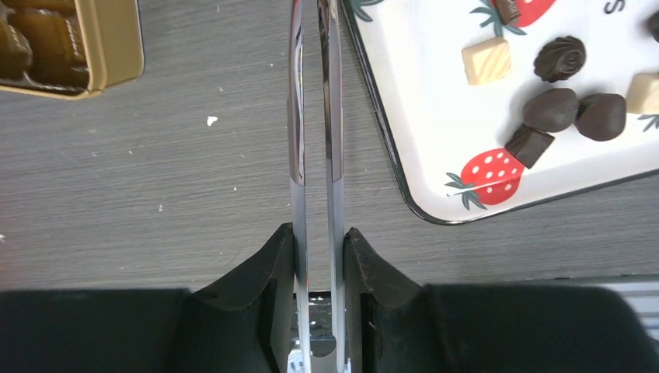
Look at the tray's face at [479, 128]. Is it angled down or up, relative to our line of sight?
Down

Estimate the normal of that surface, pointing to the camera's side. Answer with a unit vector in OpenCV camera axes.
(-0.07, 0.44, -0.89)

